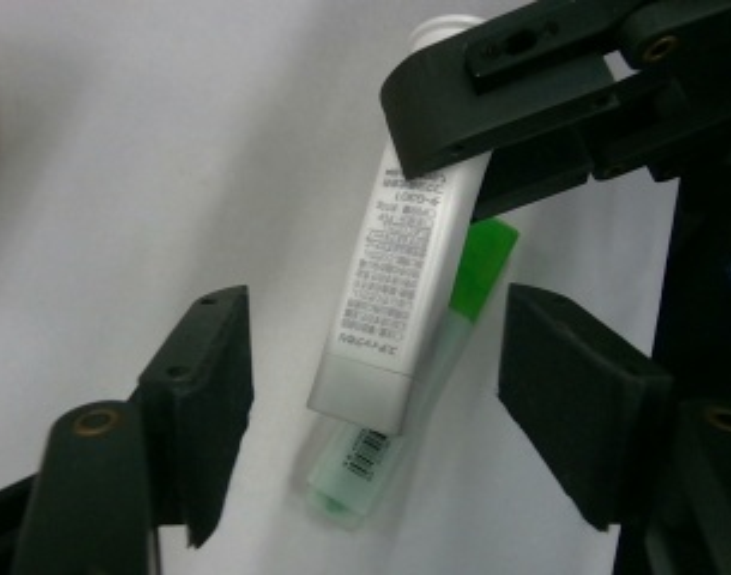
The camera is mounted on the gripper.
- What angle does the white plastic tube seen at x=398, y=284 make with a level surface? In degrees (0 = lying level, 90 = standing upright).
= 7°.
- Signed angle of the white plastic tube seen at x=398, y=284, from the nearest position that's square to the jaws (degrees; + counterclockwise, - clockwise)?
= -22
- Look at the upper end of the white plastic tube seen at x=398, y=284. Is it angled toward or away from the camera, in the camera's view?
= Away.
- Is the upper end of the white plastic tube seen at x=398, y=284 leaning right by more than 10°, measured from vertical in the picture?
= Yes.
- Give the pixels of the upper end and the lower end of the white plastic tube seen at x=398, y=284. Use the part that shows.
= x=449, y=141 and x=348, y=422
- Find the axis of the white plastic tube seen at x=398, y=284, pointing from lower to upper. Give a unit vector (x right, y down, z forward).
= (0.34, -0.93, 0.14)
